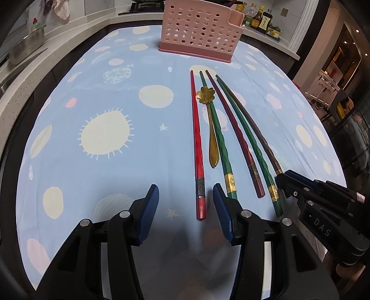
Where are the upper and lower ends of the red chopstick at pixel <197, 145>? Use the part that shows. <191, 70> and <201, 220>
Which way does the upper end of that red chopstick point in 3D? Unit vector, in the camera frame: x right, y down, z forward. x=-0.01, y=-0.87, z=0.50
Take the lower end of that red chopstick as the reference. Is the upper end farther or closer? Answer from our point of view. Farther
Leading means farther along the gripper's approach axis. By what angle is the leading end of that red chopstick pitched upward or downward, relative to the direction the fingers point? Up by 45°
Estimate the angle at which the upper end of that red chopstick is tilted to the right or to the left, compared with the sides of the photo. Left by 4°
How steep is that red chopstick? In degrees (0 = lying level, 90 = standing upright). 0°
